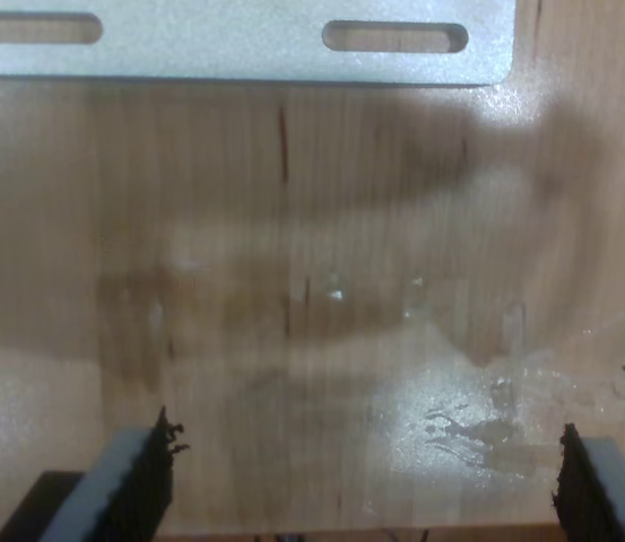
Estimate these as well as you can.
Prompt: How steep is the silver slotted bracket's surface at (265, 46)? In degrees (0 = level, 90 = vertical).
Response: 4 degrees

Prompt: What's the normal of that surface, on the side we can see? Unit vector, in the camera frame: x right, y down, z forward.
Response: (0.03, 0.29, -0.96)

